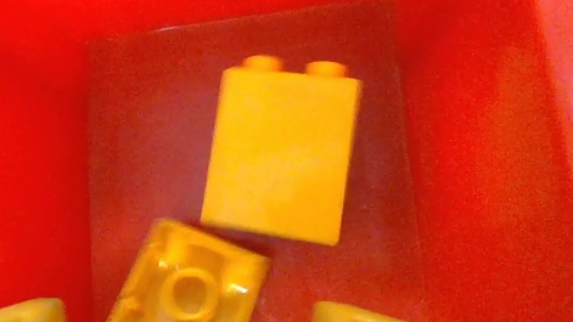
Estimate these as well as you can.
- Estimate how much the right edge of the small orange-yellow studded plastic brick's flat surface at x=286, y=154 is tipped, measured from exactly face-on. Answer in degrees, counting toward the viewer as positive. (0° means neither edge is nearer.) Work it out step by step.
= Normal (right, down, forward): (-0.09, -0.11, -0.99)
Result: 5
